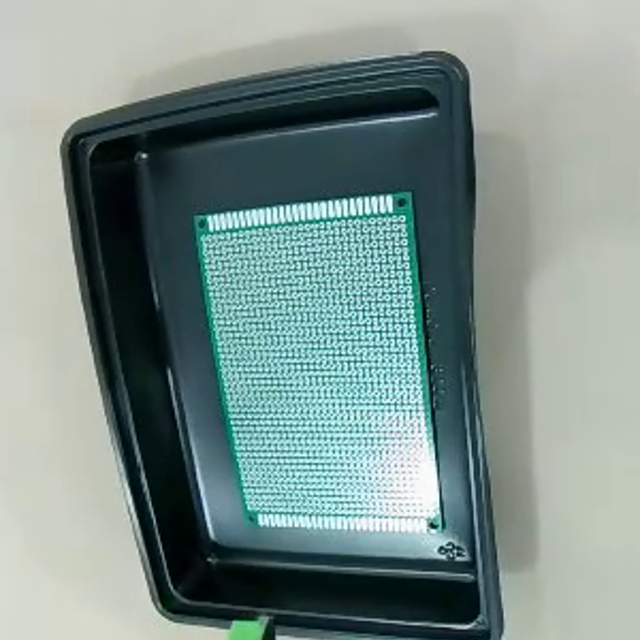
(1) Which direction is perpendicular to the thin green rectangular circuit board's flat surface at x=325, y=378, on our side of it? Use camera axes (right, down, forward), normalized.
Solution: [-0.36, 0.22, -0.90]
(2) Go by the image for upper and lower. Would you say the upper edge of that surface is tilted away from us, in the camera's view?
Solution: nope
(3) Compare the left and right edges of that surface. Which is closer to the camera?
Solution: right
